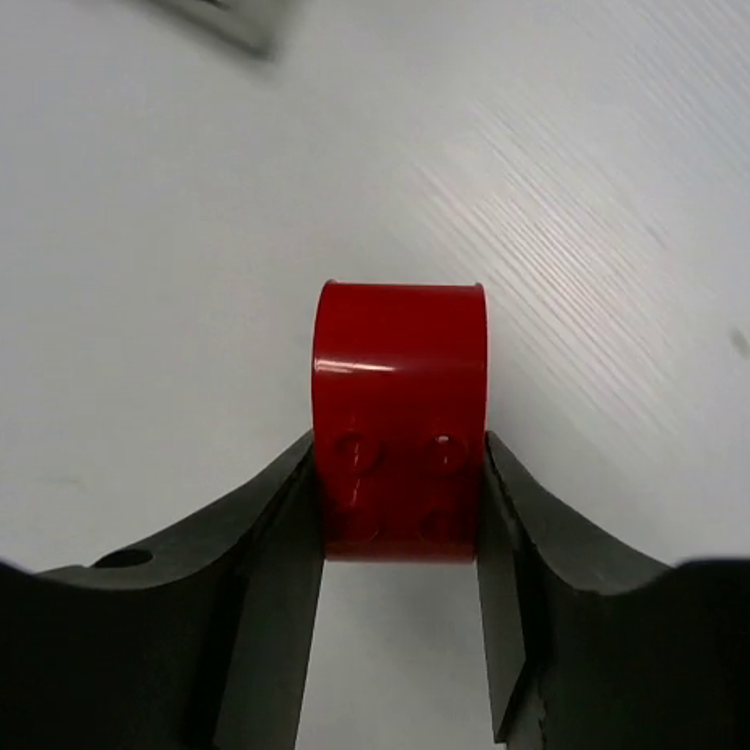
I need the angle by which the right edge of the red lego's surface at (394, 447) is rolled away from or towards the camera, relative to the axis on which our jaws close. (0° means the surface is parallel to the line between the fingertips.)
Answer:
Away from the camera by 3 degrees.
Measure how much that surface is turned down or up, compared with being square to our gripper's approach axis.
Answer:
Up by 36 degrees.
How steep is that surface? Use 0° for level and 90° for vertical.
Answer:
15 degrees.
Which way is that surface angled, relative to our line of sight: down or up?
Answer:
Down.
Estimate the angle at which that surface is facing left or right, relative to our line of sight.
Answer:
0 degrees.
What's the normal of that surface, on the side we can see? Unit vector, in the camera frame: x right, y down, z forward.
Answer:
x=-0.03, y=0.25, z=-0.97
